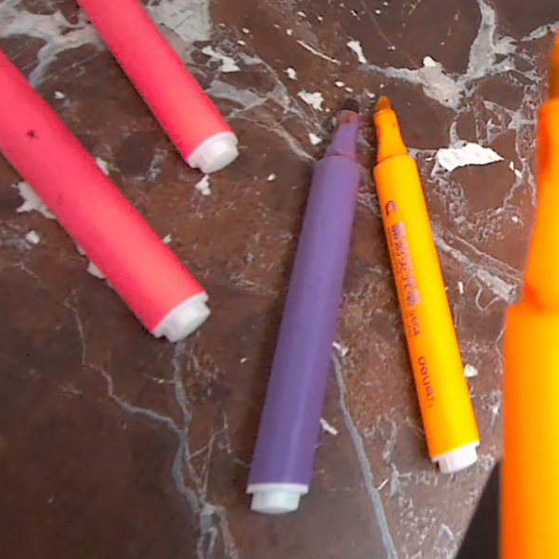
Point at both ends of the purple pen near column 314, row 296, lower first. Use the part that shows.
column 274, row 512 and column 350, row 110

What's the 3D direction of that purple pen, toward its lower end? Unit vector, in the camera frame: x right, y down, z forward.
x=-0.17, y=0.94, z=-0.30

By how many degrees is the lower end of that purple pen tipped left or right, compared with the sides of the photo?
left by 11°

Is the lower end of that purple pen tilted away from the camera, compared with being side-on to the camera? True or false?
false

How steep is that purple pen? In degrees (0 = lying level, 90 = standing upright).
0°

